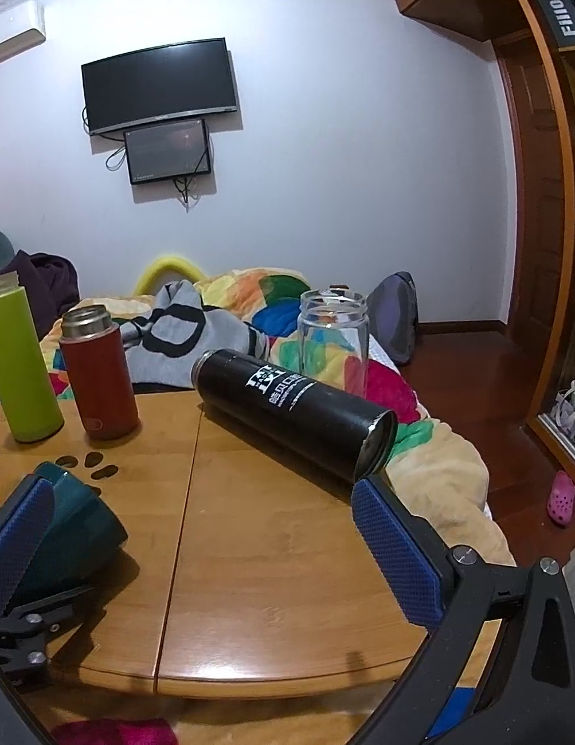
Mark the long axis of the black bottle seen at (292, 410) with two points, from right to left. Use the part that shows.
(389, 458) and (194, 363)

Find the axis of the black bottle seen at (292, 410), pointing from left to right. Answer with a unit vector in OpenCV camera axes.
[0.74, 0.29, -0.60]

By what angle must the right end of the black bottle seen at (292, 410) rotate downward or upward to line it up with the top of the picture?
turn it 26° upward

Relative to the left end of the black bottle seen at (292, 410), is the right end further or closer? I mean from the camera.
closer

